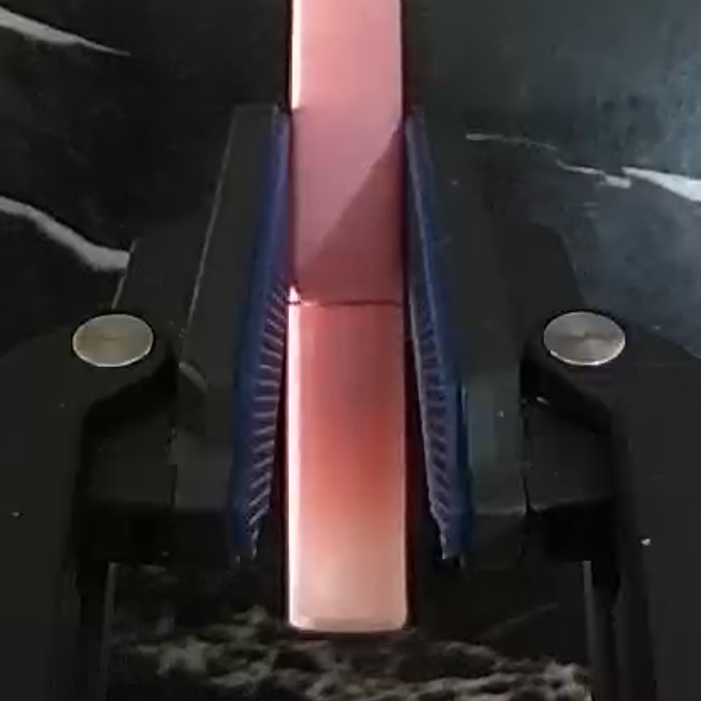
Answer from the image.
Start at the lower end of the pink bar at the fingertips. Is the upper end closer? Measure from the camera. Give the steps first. Ends: upper (350, 300); lower (348, 632)
Axis, lower to upper (right, down, forward): [0.01, -0.99, -0.10]
Result: Yes.
